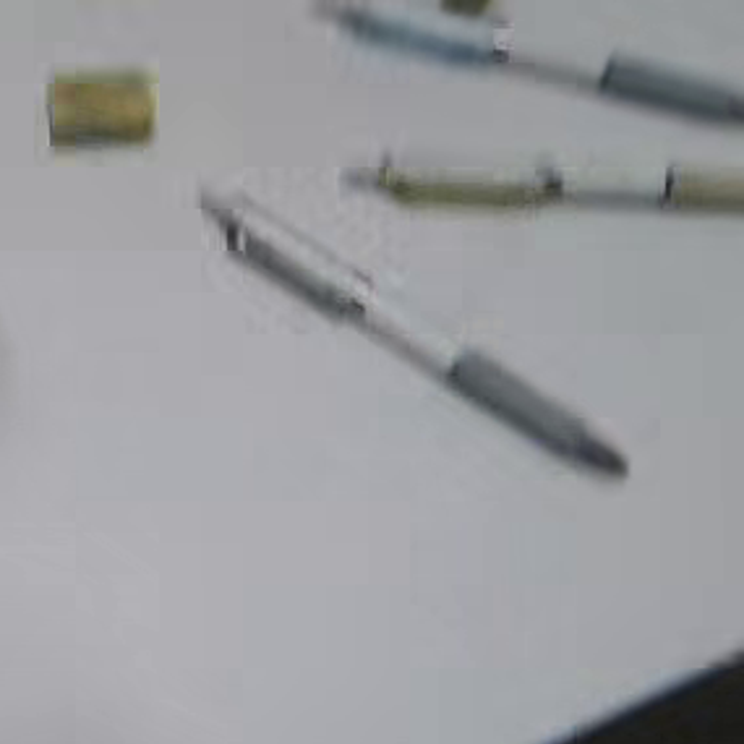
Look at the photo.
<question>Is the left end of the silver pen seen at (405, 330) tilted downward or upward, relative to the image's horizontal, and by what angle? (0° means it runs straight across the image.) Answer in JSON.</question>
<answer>{"direction": "up", "degrees": 33}</answer>
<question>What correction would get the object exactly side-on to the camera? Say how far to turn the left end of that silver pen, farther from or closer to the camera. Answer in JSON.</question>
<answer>{"turn": "closer", "degrees": 7}</answer>
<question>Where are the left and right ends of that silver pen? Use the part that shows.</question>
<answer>(202, 197) and (625, 473)</answer>
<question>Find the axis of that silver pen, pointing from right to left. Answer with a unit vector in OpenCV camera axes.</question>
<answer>x=-0.80, y=-0.58, z=0.11</answer>
